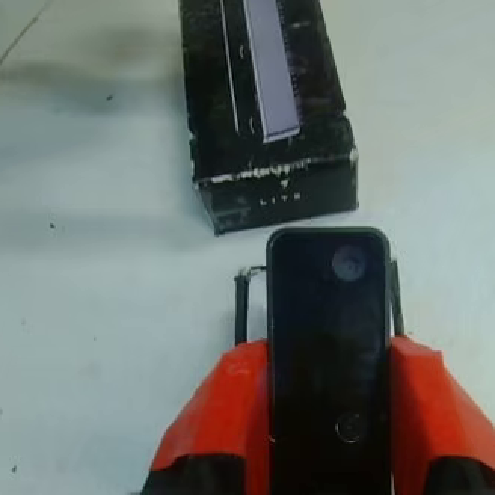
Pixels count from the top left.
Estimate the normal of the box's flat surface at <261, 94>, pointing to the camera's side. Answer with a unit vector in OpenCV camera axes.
(-0.18, -0.58, -0.79)
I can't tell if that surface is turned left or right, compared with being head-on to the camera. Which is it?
left
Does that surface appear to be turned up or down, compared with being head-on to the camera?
up
